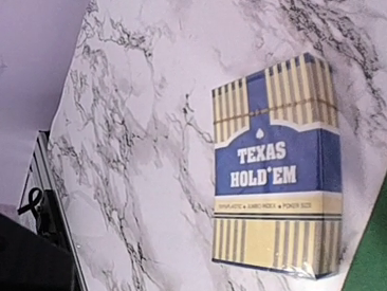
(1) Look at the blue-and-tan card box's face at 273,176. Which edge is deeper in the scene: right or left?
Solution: Left
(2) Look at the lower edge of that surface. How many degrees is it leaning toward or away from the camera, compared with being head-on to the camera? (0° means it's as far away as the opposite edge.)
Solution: Toward by 5 deg
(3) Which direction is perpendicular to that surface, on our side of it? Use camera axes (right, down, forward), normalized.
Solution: [-0.77, -0.11, -0.63]
